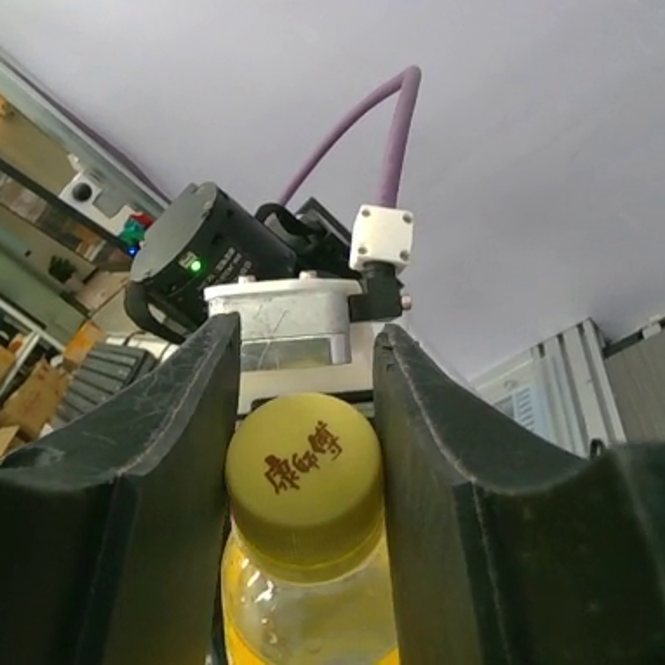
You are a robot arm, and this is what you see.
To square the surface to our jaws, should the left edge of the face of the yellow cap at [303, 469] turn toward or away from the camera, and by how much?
Turn it 2° toward the camera.
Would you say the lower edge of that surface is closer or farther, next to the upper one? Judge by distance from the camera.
Closer.
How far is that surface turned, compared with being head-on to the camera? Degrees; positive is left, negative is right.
3
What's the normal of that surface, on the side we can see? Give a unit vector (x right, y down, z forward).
x=-0.01, y=-0.51, z=-0.86
